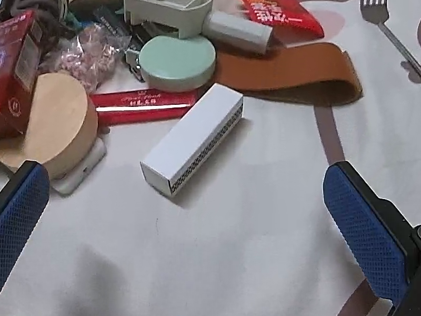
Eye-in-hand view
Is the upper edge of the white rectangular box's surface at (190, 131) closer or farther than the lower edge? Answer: farther
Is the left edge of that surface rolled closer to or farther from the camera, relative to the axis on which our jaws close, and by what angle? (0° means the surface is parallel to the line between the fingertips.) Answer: 5° farther from the camera
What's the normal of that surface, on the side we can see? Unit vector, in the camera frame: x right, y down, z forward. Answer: x=-0.03, y=-0.54, z=-0.84
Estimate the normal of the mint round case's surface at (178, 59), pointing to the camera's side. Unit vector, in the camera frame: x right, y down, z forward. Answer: x=0.00, y=-0.50, z=-0.87
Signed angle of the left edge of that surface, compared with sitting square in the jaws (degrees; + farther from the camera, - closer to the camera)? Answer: 3
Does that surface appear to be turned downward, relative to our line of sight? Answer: no
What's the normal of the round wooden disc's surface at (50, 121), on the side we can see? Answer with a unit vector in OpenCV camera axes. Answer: x=-0.09, y=-0.44, z=-0.89
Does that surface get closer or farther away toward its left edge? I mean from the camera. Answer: farther away
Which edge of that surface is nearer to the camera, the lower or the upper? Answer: the lower edge
